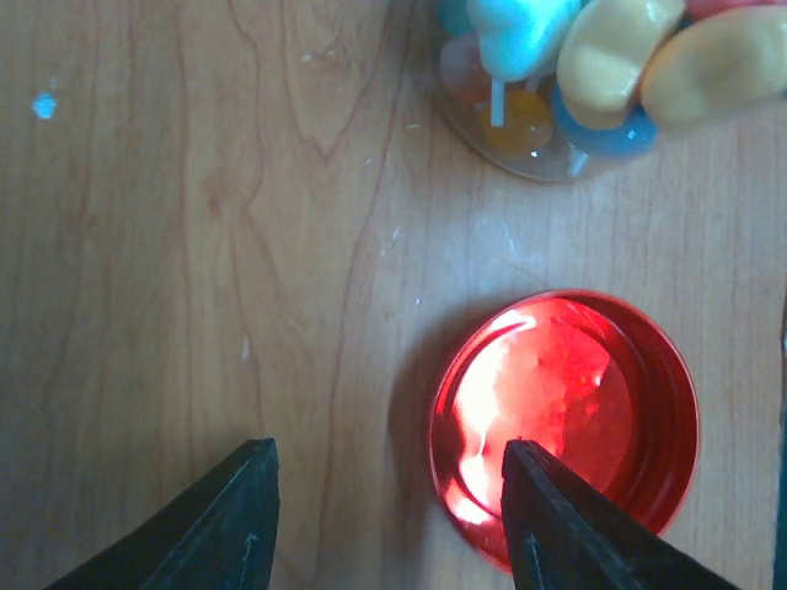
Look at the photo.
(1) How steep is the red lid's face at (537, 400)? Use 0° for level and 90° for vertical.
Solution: 0 degrees
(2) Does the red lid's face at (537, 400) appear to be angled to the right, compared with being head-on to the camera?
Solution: yes
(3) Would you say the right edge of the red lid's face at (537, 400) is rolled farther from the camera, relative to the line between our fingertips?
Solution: yes
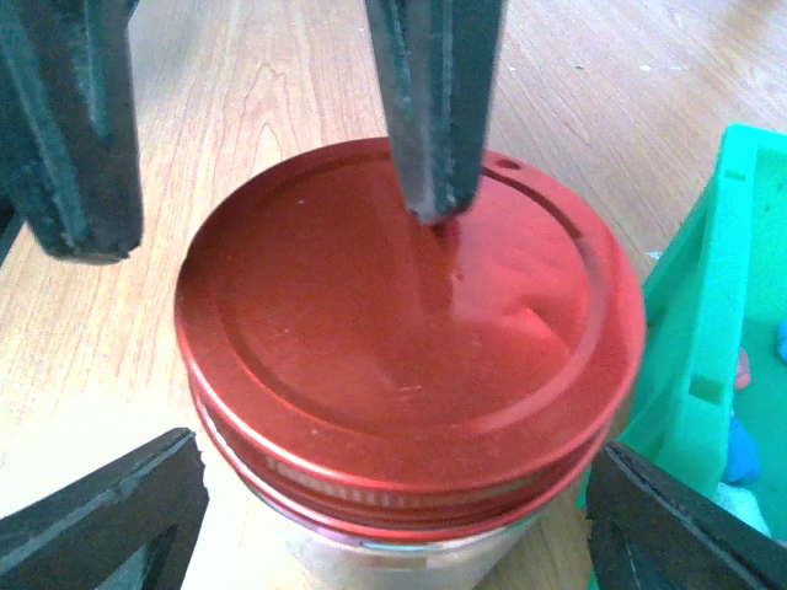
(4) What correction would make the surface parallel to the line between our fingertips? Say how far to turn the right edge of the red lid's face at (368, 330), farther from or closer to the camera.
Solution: turn it 2 degrees closer to the camera
